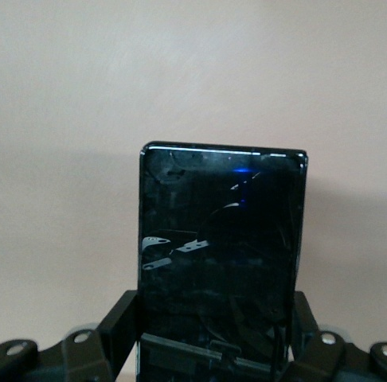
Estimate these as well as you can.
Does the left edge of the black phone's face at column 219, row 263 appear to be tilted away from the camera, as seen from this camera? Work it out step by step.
Normal (right, down, forward): [-0.23, 0.10, -0.97]
Result: Yes.
